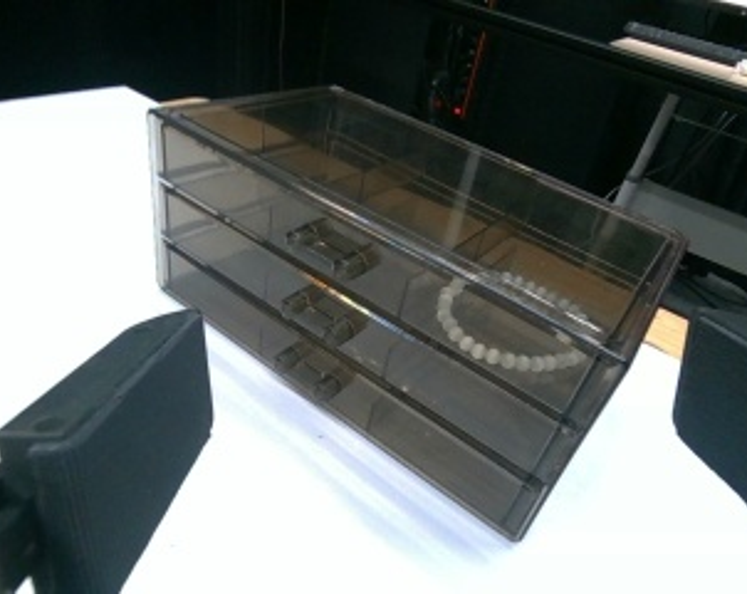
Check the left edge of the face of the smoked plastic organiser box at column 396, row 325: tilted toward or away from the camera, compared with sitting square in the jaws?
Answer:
away
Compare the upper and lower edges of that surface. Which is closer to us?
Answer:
upper
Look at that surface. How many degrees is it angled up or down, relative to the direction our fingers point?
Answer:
down by 7°
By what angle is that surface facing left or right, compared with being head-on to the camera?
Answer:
left by 37°
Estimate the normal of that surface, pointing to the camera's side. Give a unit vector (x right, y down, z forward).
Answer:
x=-0.58, y=0.35, z=-0.73
